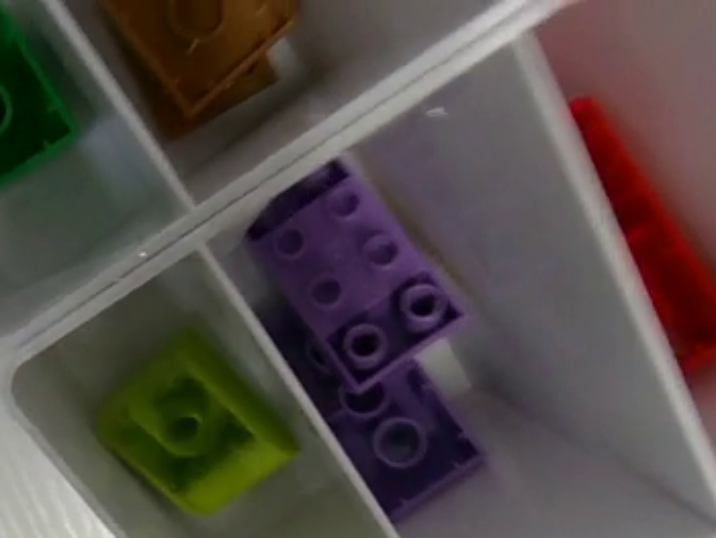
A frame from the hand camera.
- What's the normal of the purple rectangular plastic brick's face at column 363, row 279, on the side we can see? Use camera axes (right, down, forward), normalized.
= (-0.10, -0.31, -0.95)
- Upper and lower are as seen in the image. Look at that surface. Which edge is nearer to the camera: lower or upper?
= Lower
